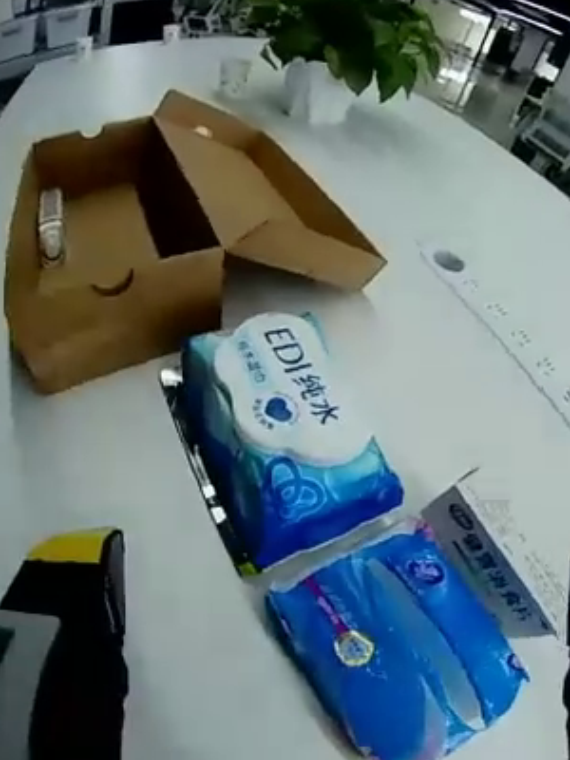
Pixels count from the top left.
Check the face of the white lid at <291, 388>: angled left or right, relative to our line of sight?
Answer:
right
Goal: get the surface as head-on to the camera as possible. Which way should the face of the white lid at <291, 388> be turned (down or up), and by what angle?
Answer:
turn it 39° down
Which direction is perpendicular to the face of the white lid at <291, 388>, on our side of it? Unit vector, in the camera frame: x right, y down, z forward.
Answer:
[0.12, -0.64, -0.76]
